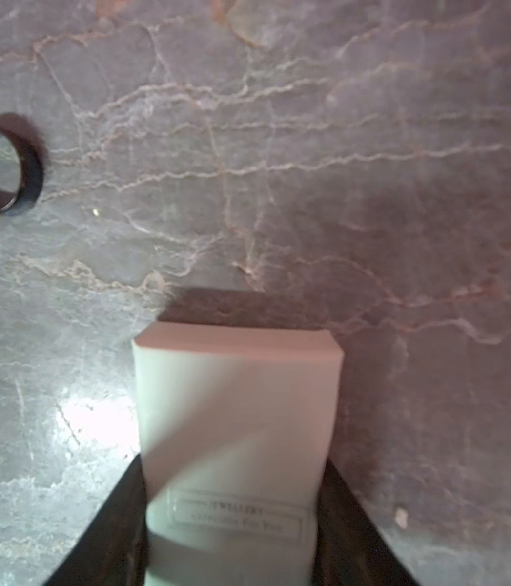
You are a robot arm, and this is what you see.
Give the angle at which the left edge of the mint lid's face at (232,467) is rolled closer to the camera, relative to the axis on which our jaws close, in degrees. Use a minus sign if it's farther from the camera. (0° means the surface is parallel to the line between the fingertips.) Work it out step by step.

Normal (right, down, forward): x=0.01, y=0.12, z=-0.99
Line between the fingertips: x=1.00, y=0.01, z=0.10
Result: -5

